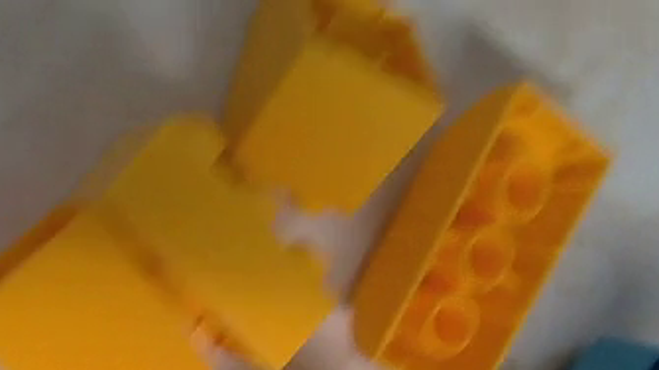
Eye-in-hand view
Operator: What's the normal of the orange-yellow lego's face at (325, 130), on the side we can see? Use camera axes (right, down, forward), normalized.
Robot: [0.17, 0.60, -0.78]
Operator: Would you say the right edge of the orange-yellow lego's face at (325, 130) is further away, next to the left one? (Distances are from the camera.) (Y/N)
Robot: Y
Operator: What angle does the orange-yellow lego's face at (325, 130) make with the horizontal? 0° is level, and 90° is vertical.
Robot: 41°.
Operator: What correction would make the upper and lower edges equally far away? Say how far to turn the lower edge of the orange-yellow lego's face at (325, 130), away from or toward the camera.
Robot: Turn it toward the camera by 34°.
